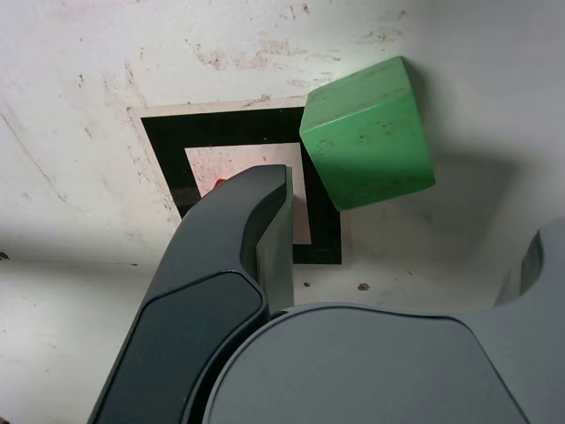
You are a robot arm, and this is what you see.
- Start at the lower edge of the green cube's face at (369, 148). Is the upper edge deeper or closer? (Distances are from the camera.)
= closer
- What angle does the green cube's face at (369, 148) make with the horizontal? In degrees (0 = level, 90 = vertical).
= 1°
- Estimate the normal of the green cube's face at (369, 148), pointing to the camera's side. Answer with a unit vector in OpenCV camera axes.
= (-0.15, 0.66, -0.74)
